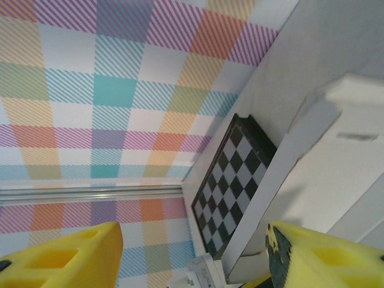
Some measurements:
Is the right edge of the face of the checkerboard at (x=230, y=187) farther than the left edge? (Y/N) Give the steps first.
Normal (right, down, forward): x=-0.92, y=-0.04, z=-0.39
Result: N
